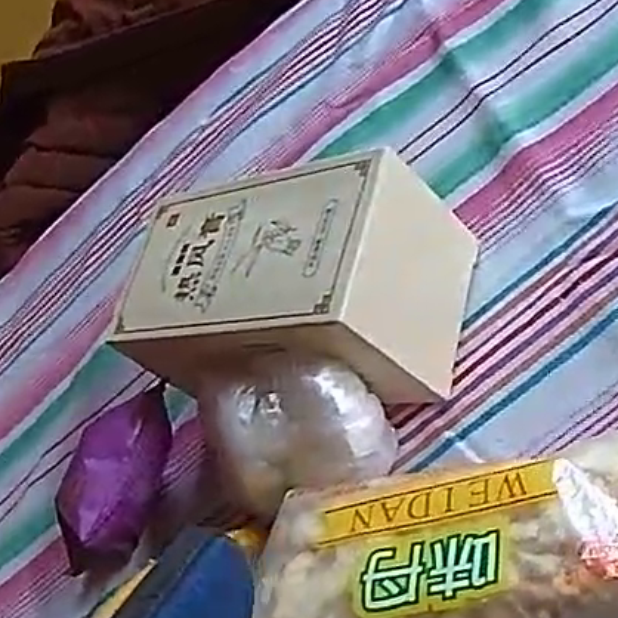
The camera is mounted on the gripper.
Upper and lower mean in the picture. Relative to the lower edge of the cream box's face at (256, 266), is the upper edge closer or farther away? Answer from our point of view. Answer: Farther away
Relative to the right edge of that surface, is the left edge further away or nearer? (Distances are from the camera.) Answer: Further away
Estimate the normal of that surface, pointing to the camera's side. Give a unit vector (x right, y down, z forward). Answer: (-0.62, -0.46, -0.64)
